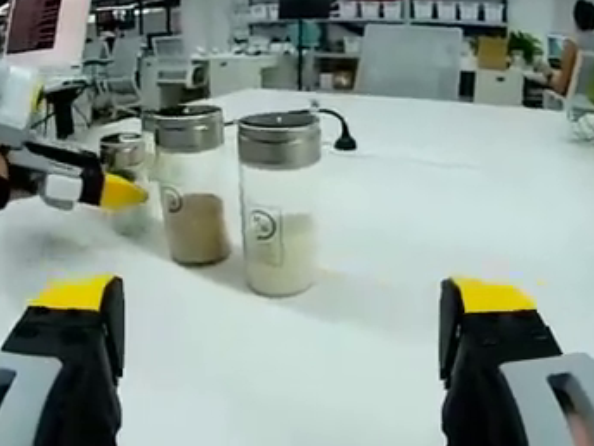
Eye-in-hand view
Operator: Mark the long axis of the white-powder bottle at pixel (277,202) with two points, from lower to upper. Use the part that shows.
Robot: (281,296) and (274,108)
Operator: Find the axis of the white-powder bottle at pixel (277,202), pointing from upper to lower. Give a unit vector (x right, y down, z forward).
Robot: [0.02, 0.90, 0.44]
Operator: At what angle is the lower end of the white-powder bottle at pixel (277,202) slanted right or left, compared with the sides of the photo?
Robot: 2 degrees right
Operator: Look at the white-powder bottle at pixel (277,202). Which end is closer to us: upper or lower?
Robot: upper
